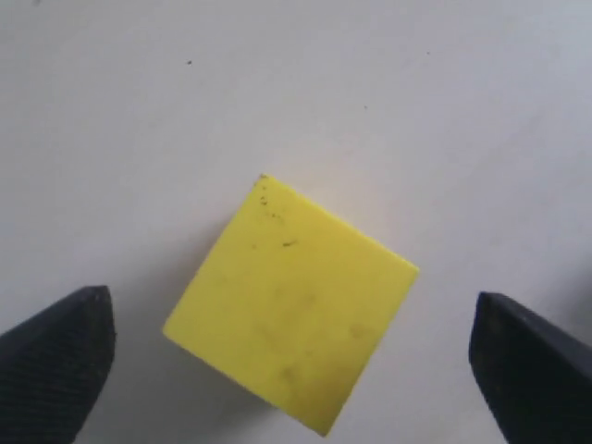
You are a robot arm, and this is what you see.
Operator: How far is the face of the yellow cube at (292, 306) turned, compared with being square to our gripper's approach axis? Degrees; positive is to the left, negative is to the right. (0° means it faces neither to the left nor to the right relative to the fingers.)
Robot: 1
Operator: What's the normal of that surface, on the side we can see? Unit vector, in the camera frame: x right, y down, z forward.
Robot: x=-0.01, y=-0.07, z=-1.00
